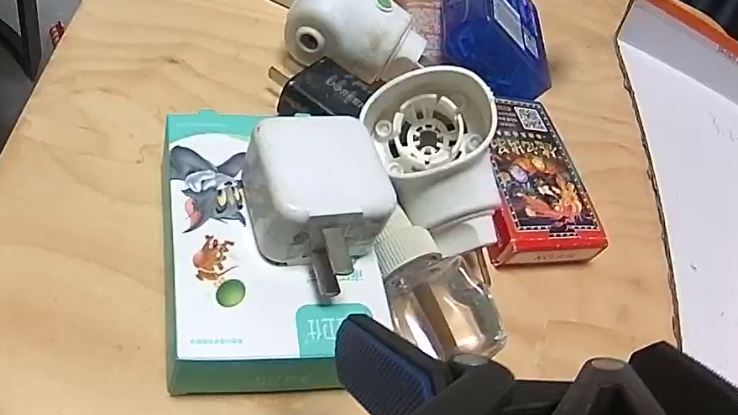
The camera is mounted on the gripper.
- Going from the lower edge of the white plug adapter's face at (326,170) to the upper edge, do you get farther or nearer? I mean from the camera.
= farther
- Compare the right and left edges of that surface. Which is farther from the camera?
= the right edge
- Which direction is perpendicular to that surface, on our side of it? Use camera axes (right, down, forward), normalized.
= (0.32, -0.58, -0.75)
